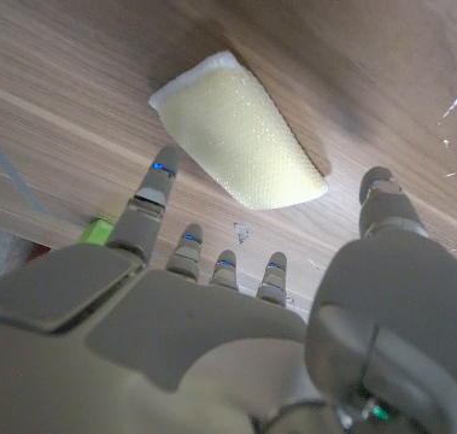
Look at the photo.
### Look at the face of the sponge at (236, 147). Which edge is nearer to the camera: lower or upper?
Upper

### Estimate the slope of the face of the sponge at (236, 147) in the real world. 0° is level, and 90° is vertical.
4°

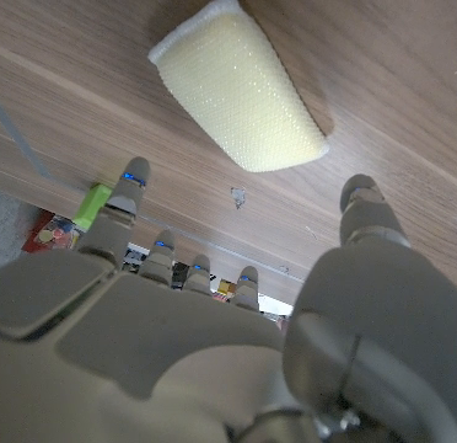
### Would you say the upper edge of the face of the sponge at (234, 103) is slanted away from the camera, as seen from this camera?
No

